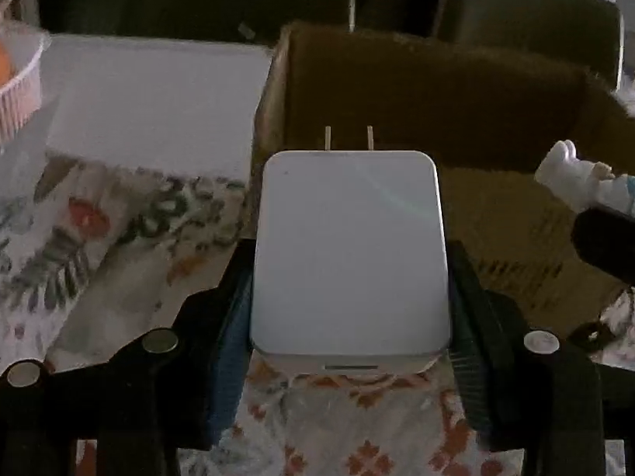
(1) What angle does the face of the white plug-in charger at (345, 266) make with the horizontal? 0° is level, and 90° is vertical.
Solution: 21 deg
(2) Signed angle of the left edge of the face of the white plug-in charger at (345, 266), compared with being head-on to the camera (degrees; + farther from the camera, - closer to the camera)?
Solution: 1
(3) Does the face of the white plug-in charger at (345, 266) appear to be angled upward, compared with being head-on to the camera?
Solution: yep
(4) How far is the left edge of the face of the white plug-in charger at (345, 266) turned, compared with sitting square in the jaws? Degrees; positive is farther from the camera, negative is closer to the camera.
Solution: 2
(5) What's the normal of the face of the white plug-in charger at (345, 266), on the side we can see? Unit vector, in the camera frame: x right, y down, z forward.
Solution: (-0.07, -0.41, -0.91)
